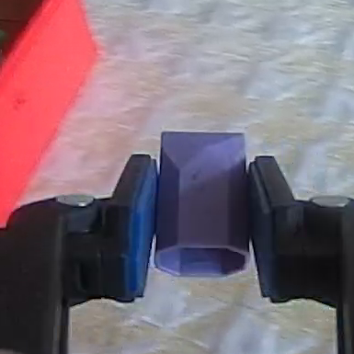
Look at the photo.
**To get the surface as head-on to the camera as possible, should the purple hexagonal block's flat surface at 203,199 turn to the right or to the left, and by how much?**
turn it right by 3°

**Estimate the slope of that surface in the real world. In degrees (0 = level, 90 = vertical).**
8°

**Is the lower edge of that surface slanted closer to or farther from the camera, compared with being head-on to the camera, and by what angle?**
closer by 39°

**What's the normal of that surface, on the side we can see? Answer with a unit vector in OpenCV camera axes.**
(-0.07, -0.65, -0.75)

